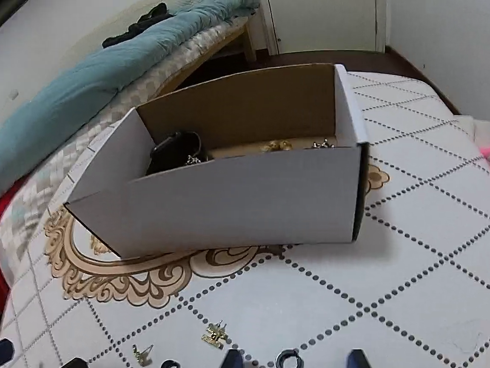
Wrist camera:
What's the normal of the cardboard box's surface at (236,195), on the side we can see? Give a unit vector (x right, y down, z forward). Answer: [-0.13, 0.69, -0.71]
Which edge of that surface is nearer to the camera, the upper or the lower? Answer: The upper edge.
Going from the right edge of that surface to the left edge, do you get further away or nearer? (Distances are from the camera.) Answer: Further away.
